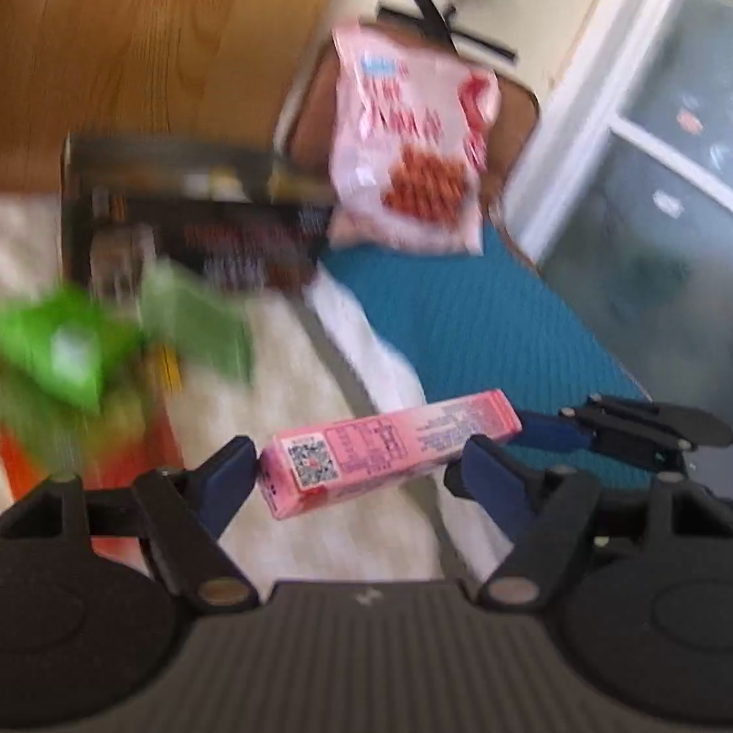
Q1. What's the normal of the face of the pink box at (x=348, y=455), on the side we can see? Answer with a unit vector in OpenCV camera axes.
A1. [0.44, -0.58, -0.68]

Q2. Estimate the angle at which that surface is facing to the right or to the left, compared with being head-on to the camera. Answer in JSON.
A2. {"direction": "right", "degrees": 28}

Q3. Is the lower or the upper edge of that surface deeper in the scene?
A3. upper

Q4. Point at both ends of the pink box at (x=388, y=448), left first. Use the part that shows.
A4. (x=259, y=486) and (x=514, y=405)

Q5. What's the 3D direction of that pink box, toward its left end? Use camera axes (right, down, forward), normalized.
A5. [-0.76, 0.12, -0.64]

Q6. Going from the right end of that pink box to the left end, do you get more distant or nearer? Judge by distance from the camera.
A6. nearer

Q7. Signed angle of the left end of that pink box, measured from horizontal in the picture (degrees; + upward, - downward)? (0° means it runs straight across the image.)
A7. -18

